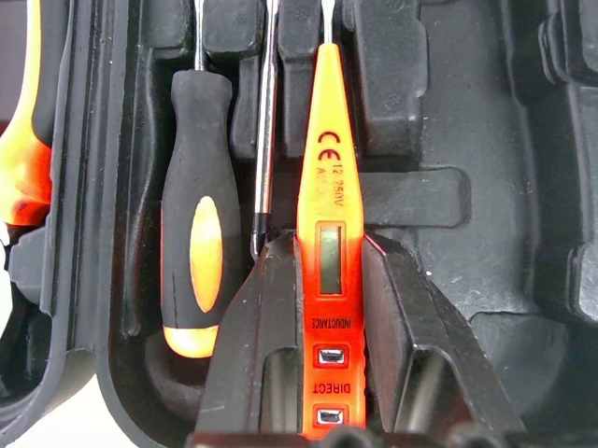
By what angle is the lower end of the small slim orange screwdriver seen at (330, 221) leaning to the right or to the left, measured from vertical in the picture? to the right by 1°
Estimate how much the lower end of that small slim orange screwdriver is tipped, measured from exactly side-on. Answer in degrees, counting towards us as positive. 11
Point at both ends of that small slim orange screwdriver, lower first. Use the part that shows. (334, 438) and (325, 1)
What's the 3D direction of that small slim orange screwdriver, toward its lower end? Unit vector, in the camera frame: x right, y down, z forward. (0.01, 0.99, -0.13)
